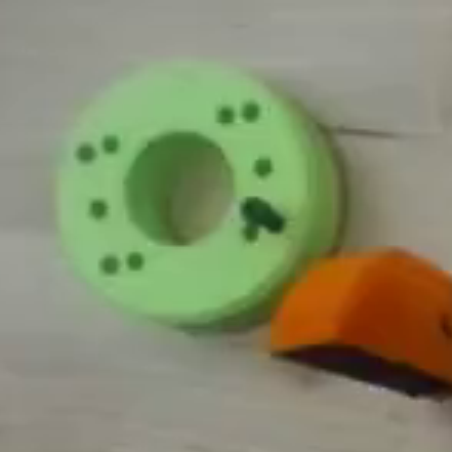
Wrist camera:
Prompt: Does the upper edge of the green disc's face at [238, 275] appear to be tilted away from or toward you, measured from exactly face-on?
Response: Away.

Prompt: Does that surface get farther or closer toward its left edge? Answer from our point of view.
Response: Farther.

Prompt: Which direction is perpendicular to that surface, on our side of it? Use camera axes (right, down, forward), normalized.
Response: x=-0.54, y=-0.24, z=-0.80

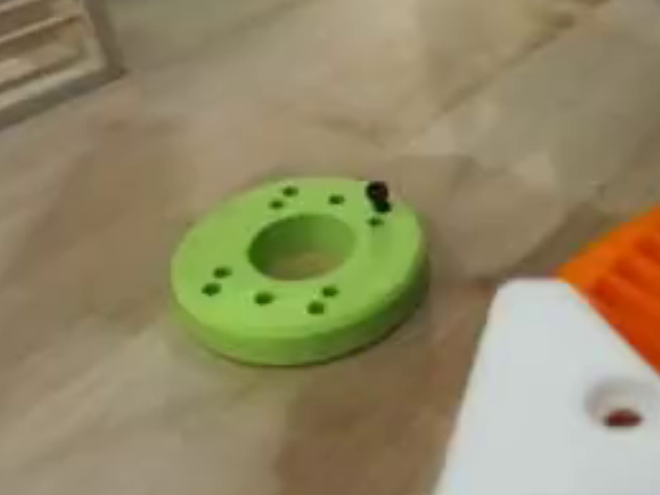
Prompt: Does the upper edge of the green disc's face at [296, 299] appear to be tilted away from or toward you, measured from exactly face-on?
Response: Away.

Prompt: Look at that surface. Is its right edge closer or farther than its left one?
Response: Closer.

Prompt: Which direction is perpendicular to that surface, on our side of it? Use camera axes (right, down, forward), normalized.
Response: x=-0.14, y=-0.73, z=-0.67

